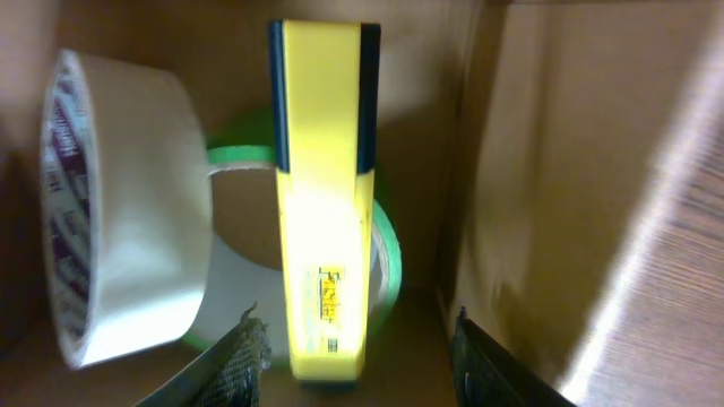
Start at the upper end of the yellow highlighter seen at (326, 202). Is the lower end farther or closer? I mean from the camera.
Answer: Farther
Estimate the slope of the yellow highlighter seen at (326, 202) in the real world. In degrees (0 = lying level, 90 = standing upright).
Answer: 2°
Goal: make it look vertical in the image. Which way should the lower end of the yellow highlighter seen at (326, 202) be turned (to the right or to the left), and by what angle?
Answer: 0°
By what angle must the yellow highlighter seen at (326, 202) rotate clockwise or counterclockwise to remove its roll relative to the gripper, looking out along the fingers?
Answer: Turn it CCW by 2°
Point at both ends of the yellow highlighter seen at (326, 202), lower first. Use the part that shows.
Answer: (327, 381) and (325, 22)
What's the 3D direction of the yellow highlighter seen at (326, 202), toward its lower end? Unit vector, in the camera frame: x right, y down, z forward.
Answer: (-0.05, 0.86, 0.50)
